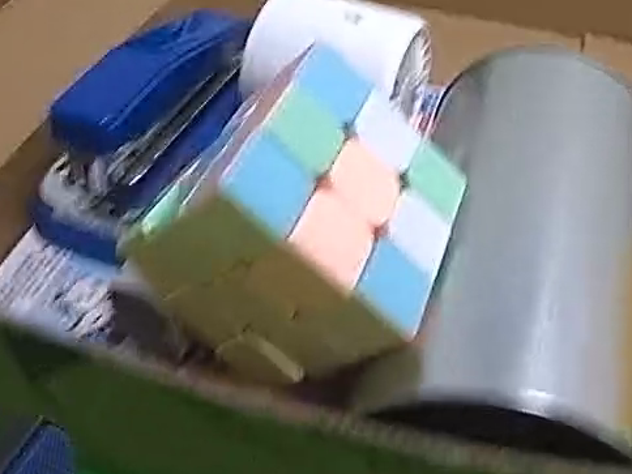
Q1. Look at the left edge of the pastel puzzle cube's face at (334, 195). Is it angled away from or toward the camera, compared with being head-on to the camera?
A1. toward

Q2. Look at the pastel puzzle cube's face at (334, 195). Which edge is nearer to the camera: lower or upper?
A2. lower

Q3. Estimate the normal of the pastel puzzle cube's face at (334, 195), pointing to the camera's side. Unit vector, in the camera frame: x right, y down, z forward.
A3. [0.58, -0.35, -0.73]

